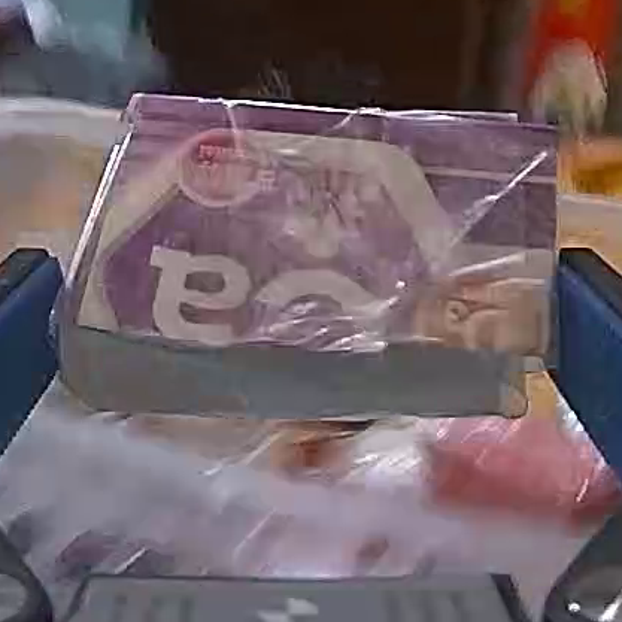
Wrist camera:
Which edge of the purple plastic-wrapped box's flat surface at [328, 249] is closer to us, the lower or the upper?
lower

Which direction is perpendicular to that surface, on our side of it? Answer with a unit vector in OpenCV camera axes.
[-0.08, -0.49, -0.87]

